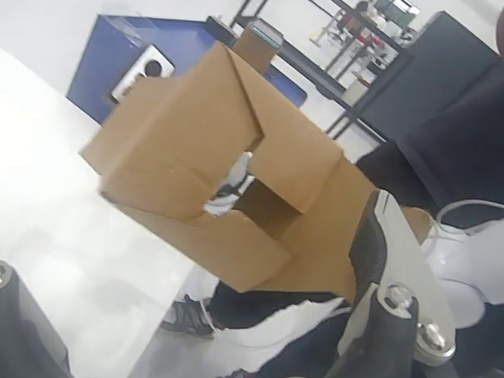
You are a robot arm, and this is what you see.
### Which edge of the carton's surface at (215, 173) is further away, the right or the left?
Right.

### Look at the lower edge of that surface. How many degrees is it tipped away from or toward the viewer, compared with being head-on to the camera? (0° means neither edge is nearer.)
Away by 6 deg.

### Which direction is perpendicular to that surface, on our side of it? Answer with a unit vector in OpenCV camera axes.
x=0.42, y=0.14, z=-0.90

